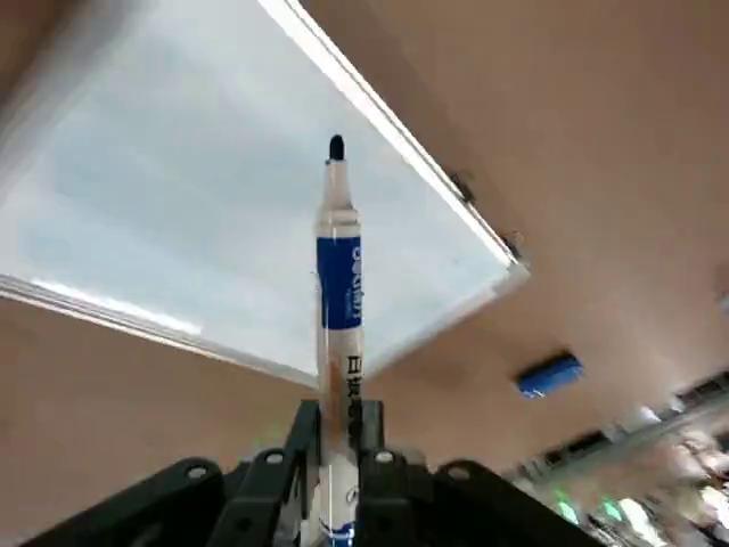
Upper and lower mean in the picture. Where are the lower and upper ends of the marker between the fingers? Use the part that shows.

(340, 546) and (337, 135)

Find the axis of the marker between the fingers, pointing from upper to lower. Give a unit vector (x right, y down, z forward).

(0.00, 0.99, 0.14)

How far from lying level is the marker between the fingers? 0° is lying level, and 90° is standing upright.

40°

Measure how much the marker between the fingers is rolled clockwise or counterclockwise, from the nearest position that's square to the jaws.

0°

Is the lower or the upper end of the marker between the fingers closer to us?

upper

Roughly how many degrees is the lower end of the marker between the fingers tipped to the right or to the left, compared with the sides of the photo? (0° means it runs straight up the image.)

0°

